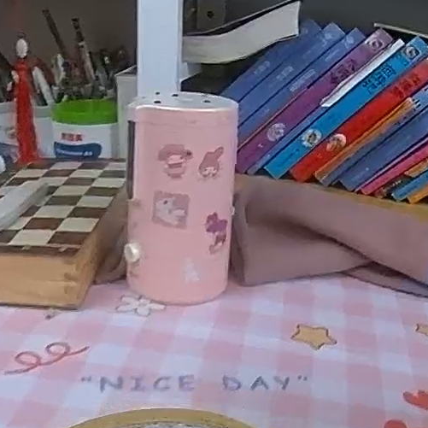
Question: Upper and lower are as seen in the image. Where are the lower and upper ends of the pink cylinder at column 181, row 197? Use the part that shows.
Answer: column 177, row 303 and column 184, row 92

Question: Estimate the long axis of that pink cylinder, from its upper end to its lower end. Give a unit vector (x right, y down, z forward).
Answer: x=-0.06, y=0.95, z=0.32

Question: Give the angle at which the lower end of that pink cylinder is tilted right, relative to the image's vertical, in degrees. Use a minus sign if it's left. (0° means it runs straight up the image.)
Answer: -2

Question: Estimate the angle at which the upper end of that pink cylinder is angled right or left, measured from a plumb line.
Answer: 1 deg left

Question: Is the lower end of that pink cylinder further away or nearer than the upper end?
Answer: further away

